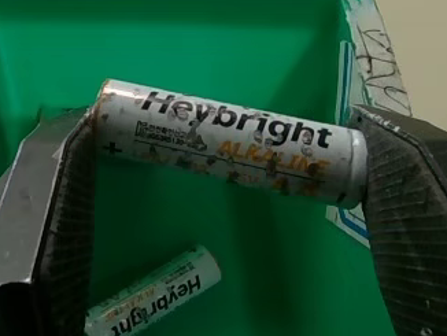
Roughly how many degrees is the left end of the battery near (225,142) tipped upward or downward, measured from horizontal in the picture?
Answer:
Upward by 14 deg
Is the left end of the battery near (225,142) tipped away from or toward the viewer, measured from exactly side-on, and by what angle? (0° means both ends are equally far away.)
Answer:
Toward the viewer by 1 deg
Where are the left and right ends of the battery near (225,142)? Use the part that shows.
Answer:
(93,110) and (367,176)
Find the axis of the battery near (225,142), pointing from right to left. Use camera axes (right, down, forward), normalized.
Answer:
(-0.97, -0.23, -0.03)
